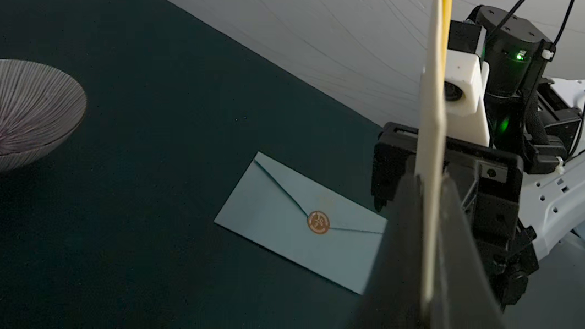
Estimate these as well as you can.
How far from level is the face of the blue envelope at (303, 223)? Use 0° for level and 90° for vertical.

1°

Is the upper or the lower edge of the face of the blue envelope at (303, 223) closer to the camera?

Lower

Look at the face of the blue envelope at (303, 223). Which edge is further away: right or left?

Right

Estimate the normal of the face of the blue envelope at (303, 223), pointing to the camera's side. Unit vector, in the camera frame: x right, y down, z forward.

x=0.38, y=-0.65, z=-0.66

